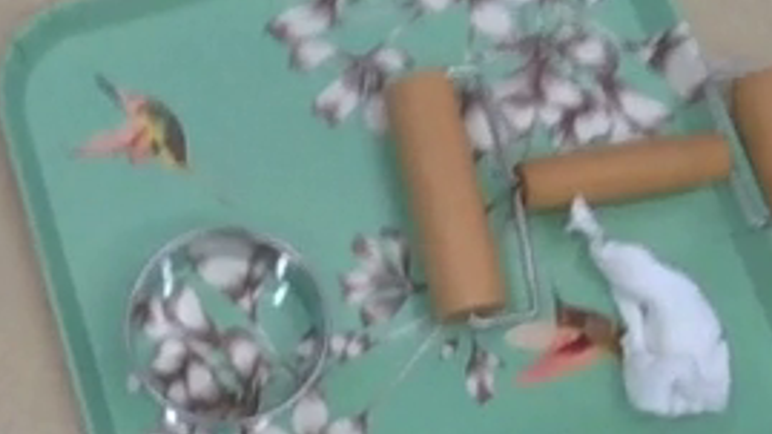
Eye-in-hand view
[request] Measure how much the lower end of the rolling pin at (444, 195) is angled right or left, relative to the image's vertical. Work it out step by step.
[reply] Ends: lower (475, 317); upper (413, 72)
Result: Right by 14 deg.
